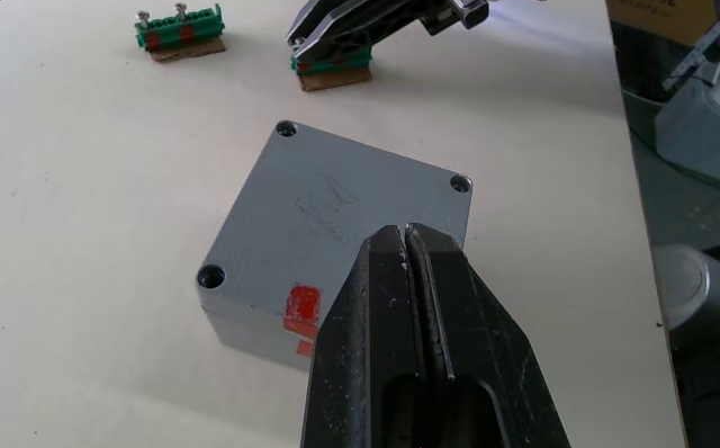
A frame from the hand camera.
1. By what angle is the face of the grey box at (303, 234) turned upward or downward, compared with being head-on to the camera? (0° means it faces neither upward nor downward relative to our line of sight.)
29° up.
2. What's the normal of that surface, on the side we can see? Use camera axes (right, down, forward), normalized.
[0.14, -0.51, -0.85]
